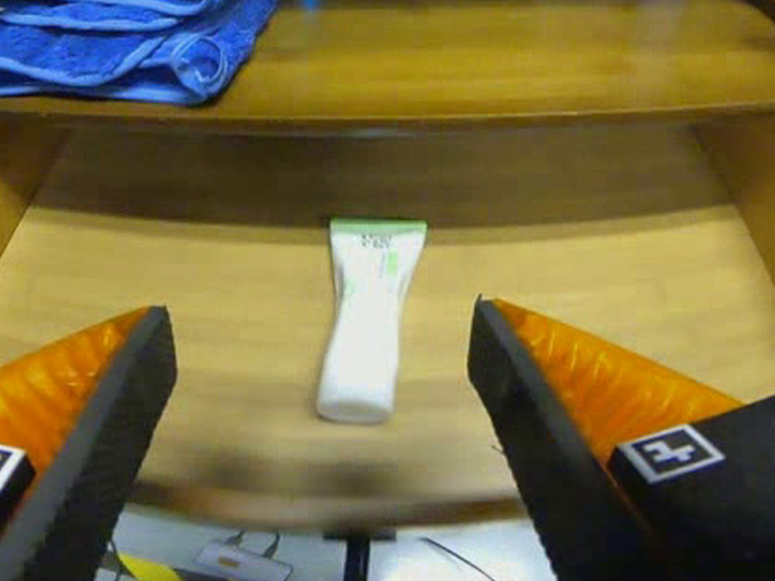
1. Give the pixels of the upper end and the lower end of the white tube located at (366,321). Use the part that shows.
(381,218) and (350,423)
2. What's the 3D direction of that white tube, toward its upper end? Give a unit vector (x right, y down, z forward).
x=0.07, y=-0.82, z=0.57
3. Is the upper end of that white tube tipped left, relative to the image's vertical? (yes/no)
No
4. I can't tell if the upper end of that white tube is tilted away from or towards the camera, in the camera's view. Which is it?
Away
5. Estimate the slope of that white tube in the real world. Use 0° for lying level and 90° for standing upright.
6°
